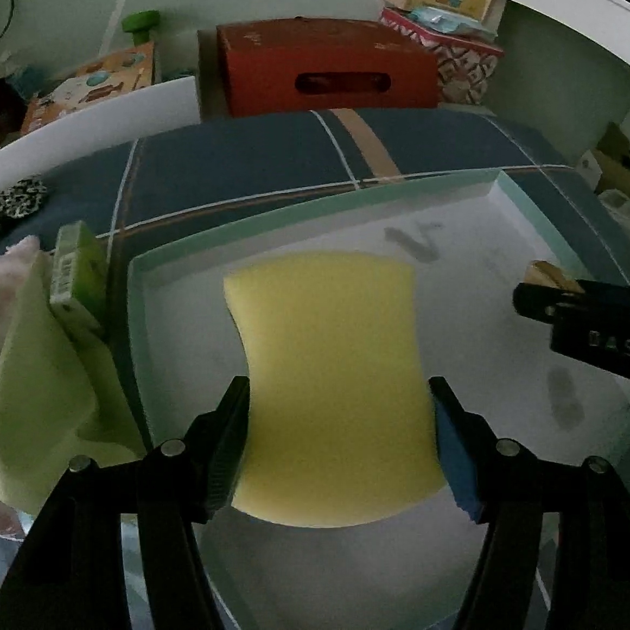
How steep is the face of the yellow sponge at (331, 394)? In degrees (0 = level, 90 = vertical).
1°
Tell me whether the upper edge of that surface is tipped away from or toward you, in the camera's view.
Away
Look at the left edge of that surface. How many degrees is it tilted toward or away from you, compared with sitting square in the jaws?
Toward by 4°
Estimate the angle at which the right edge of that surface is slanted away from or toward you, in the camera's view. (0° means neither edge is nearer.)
Away by 5°
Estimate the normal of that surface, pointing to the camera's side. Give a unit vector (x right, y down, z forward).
x=0.04, y=-0.49, z=-0.87
